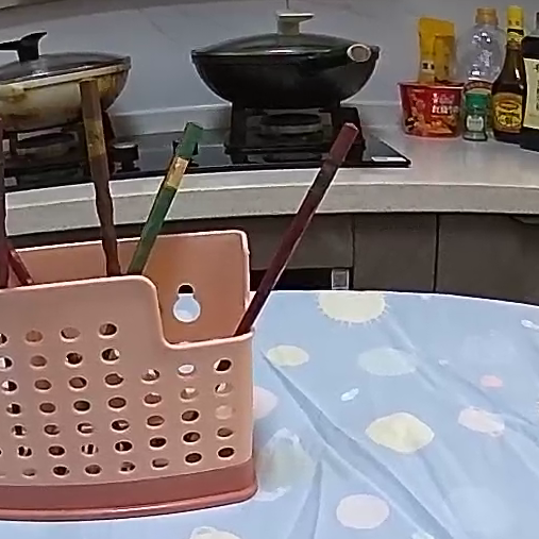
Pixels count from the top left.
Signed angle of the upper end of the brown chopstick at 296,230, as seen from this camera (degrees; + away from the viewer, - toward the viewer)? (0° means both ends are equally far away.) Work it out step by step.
Ends: upper 353,124; lower 239,336
Axis, lower to upper (right, down, forward): (0.46, -0.87, -0.19)
Result: -7
